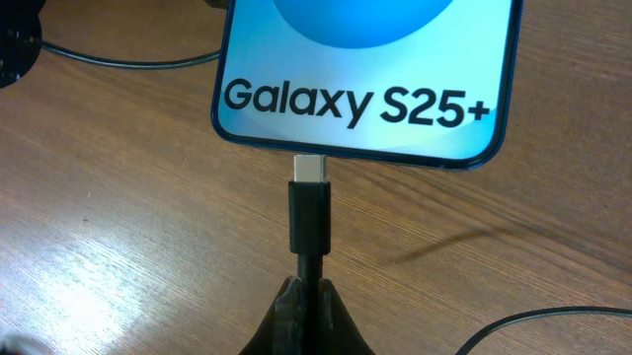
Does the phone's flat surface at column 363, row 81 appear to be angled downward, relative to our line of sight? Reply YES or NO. NO
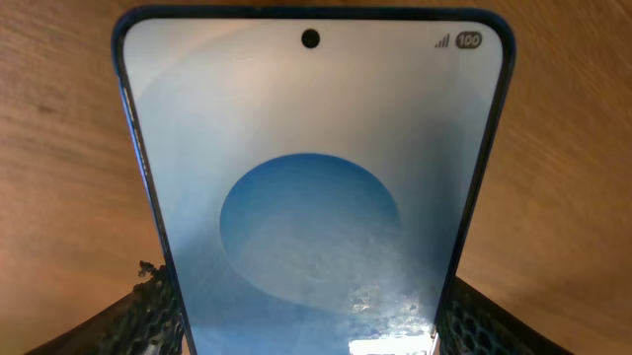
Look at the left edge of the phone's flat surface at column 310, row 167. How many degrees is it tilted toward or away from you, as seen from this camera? Away by 1 degree.
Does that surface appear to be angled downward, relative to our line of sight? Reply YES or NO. YES
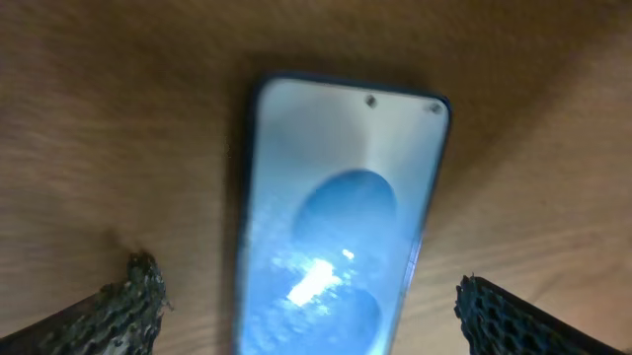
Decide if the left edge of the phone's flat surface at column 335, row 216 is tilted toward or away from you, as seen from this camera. Toward.
